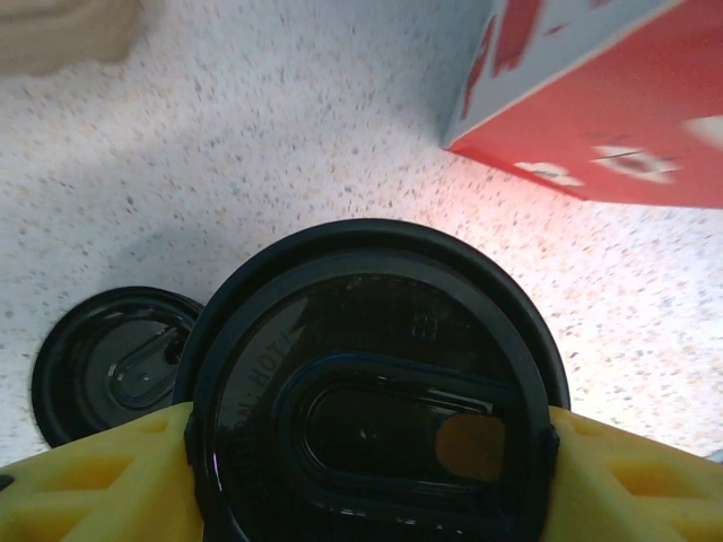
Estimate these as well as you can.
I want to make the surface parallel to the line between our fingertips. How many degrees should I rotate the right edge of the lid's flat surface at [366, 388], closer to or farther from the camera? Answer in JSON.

{"turn": "closer", "degrees": 2}

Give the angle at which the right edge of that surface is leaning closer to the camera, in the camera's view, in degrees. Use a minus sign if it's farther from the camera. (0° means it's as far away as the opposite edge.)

-1

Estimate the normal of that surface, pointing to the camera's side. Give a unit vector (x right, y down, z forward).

(0.01, -0.16, -0.99)

